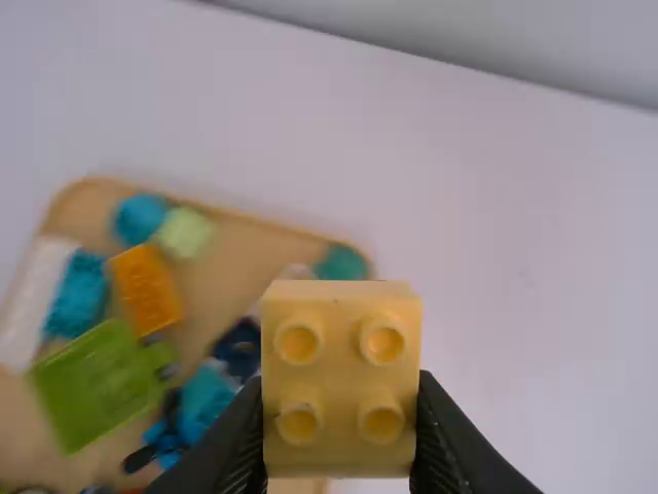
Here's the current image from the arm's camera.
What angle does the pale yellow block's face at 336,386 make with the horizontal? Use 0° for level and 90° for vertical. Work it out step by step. Normal (right, down, forward): [-0.03, 0.04, -1.00]
Up: [0.00, -0.25, -0.97]
Result: 17°.
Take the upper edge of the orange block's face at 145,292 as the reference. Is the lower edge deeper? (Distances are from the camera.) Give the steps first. Normal (right, down, forward): [-0.02, -0.25, -0.97]
Result: No.
